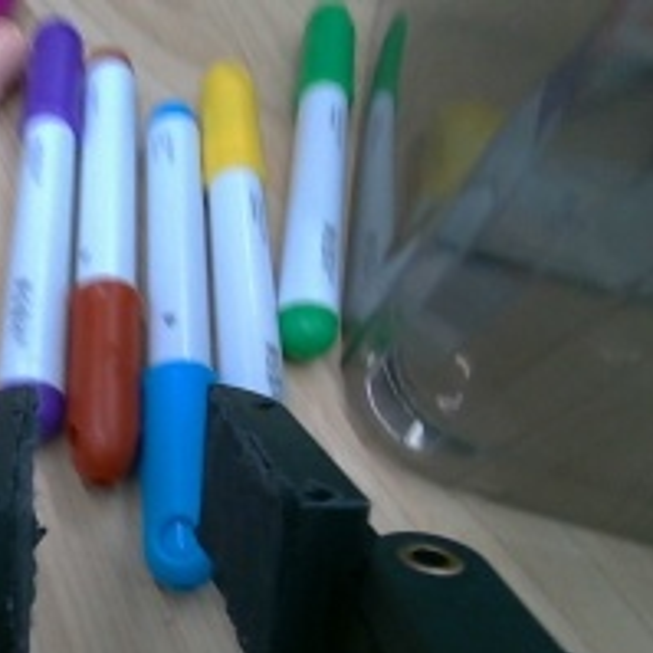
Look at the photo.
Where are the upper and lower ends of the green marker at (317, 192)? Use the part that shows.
(331, 4) and (305, 360)

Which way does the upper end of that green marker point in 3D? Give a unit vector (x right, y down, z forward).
x=0.03, y=-0.79, z=0.61

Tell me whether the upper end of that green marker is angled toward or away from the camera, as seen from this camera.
away from the camera

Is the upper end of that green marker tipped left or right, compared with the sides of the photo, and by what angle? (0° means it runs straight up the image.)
right by 4°

